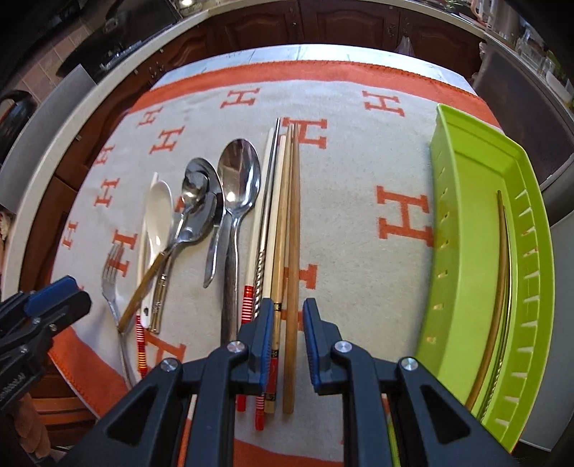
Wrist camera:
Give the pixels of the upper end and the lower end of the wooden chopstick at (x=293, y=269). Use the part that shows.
(x=296, y=124) and (x=288, y=413)

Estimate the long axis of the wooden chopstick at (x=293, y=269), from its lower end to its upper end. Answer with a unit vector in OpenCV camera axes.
(0.03, -0.93, 0.38)

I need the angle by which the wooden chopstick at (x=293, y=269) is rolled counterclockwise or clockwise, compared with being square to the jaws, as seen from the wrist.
2 degrees CW

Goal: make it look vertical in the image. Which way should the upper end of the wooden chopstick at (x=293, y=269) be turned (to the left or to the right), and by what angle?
turn it 1 degree left

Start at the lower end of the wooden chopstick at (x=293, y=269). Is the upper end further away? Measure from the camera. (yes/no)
yes

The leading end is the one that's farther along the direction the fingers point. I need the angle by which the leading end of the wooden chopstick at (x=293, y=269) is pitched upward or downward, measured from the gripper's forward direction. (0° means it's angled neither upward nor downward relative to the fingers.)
57 degrees up

